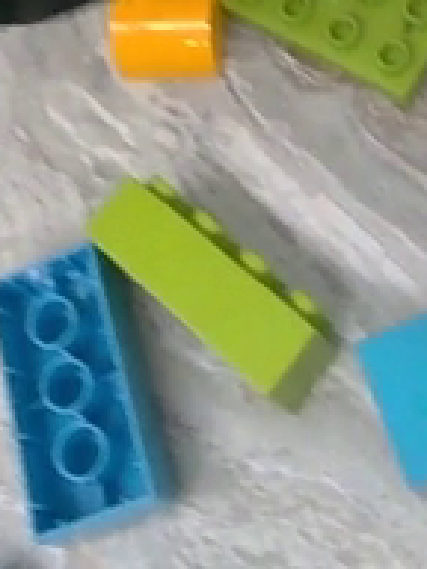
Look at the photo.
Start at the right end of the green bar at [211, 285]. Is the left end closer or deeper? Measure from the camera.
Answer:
deeper
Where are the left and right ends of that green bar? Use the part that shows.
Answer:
[110, 197] and [318, 378]
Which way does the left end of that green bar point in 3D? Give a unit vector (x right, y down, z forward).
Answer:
[-0.73, -0.60, 0.34]
